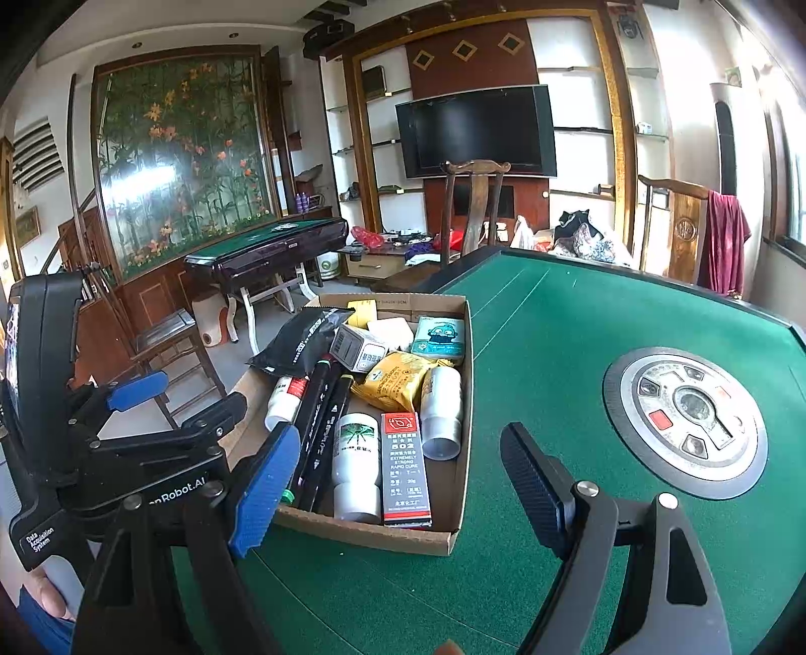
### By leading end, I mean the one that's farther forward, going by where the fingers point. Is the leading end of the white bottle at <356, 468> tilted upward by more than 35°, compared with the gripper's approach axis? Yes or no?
No.

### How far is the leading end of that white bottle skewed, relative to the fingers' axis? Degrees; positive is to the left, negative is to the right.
5

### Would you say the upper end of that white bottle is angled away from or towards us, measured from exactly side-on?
Away.

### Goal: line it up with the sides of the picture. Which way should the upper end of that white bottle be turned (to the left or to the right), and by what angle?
Turn it 1° right.

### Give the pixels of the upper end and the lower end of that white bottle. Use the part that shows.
<356, 413> and <357, 524>

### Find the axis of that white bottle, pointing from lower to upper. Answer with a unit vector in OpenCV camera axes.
[-0.10, -0.59, 0.80]

